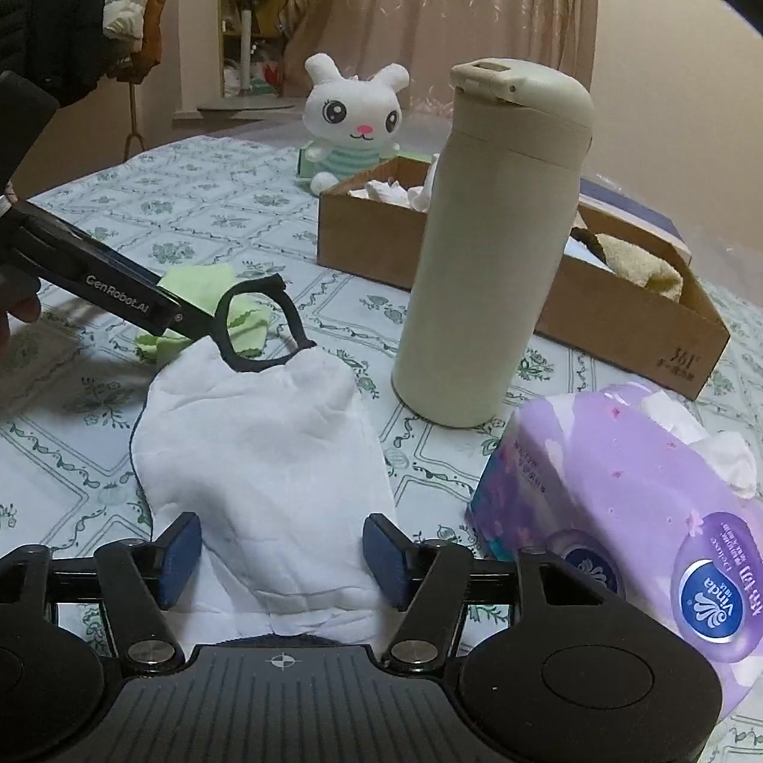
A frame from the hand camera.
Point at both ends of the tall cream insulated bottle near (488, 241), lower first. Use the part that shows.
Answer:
(433, 423) and (521, 58)
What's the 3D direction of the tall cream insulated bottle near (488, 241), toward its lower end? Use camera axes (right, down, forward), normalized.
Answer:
x=-0.17, y=0.76, z=0.62
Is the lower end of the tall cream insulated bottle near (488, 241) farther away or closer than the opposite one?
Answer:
farther away
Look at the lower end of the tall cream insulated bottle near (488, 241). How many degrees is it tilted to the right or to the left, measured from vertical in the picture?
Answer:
14 degrees left
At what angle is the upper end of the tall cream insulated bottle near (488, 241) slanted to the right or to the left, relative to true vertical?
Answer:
0 degrees
